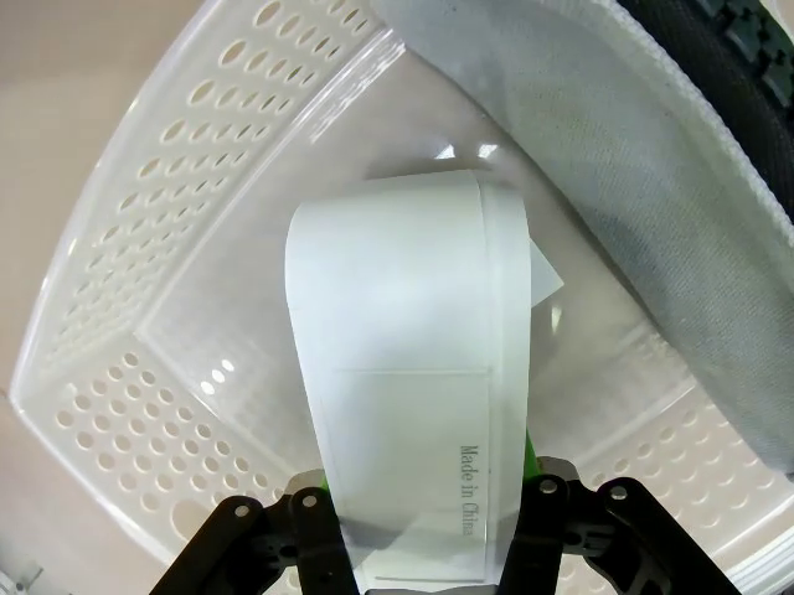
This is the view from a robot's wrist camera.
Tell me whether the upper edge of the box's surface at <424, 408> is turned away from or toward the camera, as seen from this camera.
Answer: toward the camera
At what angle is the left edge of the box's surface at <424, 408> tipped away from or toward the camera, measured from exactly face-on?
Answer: away from the camera by 4°
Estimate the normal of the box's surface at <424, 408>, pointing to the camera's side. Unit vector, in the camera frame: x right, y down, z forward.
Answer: (-0.12, 0.31, -0.94)
